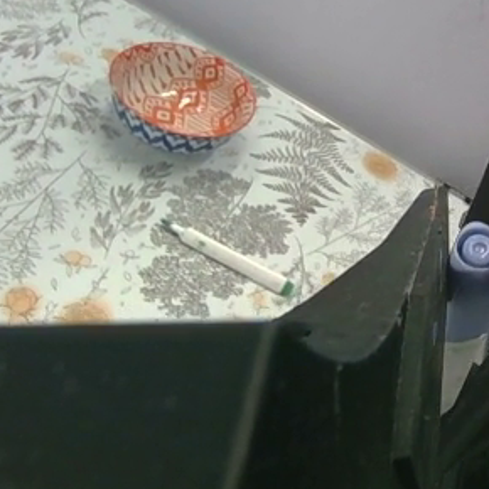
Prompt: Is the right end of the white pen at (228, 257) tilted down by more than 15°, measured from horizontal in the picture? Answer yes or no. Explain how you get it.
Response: Ends: right (292, 290); left (161, 222)
Result: Yes

